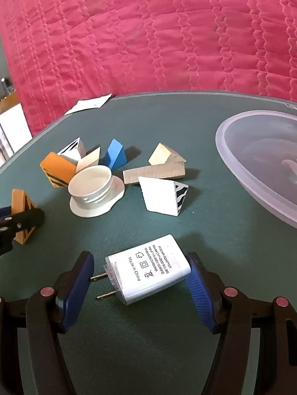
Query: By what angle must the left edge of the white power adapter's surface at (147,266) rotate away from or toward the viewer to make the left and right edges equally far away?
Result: turn it 2° away from the viewer
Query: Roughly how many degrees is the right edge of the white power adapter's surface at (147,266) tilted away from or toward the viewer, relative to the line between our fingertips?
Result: 0°
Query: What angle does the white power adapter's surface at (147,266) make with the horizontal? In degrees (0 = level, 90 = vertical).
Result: 13°
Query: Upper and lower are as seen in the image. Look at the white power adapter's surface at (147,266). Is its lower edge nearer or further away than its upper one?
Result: nearer
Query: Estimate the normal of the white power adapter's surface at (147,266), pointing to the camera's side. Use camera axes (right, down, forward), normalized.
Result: (0.04, -0.67, -0.74)
